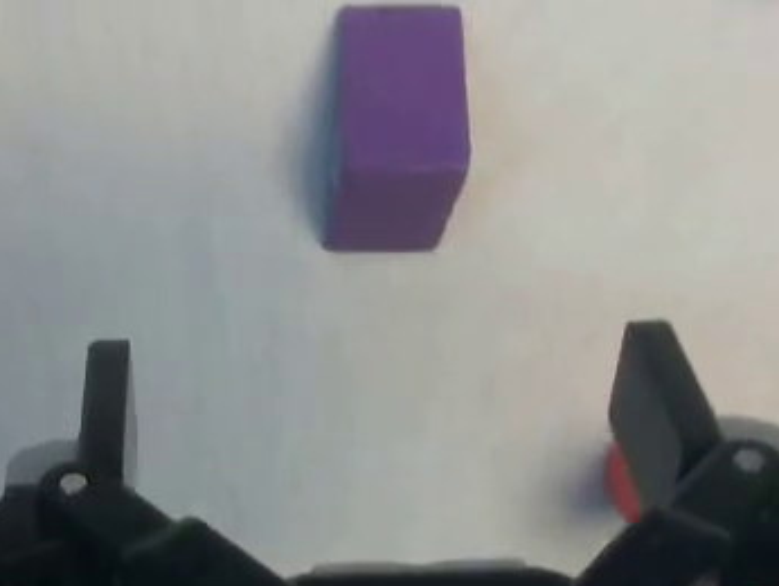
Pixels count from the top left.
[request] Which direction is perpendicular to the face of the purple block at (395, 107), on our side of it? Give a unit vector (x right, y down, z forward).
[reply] [0.03, -0.36, -0.93]
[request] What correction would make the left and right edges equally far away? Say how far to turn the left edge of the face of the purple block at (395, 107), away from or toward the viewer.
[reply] Turn it 2 degrees away from the viewer.
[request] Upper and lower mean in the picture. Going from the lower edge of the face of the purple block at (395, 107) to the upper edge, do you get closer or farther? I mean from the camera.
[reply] Farther.
